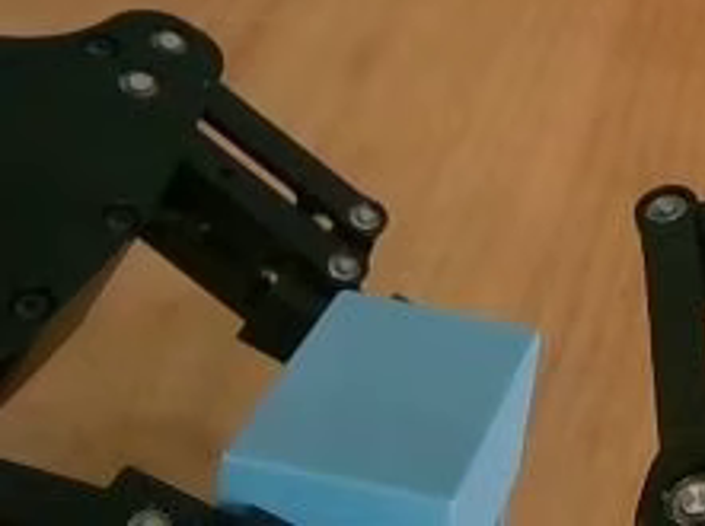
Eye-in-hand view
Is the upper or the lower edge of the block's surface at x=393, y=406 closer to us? the lower edge
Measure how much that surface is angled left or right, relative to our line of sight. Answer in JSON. {"direction": "right", "degrees": 1}
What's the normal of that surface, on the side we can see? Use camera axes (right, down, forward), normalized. x=0.01, y=-0.73, z=-0.69
